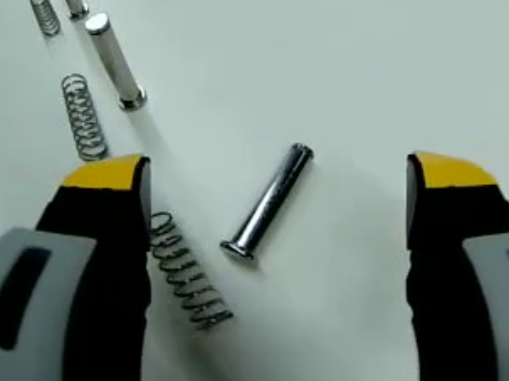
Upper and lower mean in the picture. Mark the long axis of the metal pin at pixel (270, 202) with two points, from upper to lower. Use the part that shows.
(304, 145) and (235, 257)
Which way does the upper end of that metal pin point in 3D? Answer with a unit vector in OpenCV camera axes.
[0.50, -0.81, 0.31]
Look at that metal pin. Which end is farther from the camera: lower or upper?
Upper
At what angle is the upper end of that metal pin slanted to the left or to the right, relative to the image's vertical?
32 degrees right
